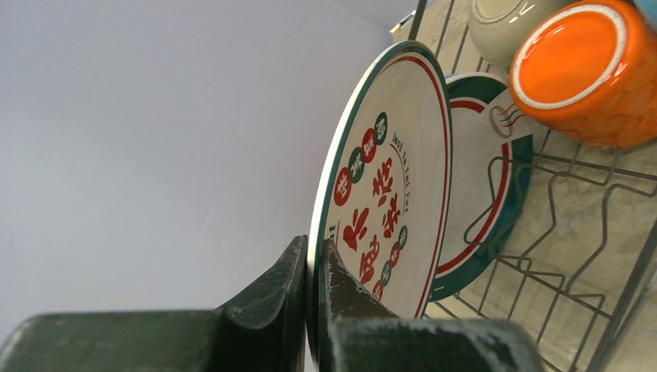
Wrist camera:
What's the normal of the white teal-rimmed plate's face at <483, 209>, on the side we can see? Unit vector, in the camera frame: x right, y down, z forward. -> x=0.38, y=0.21, z=-0.90
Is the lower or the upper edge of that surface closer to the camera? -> the upper edge
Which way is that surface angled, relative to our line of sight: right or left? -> right
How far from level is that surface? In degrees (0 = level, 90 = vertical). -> 85 degrees
